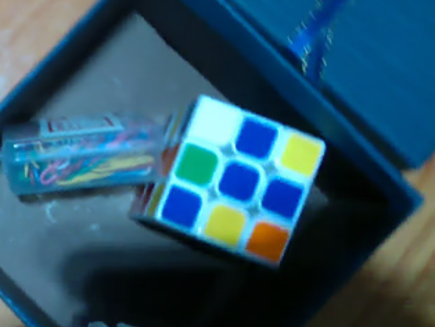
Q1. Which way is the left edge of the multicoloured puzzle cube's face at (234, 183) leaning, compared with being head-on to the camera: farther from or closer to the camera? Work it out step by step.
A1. Normal (right, down, forward): [0.29, -0.08, -0.95]
Result: Closer

